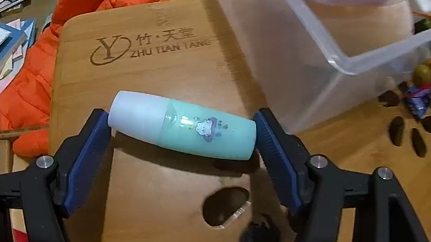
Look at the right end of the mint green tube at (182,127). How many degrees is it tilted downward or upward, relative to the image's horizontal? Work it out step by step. Ends: right (255,142); left (110,108)
Result: Down by 13°
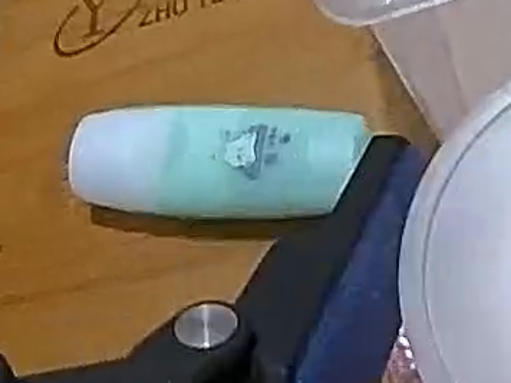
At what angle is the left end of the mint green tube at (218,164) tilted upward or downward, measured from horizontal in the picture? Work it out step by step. Ends: left (67,162); right (371,161)
Result: 0°
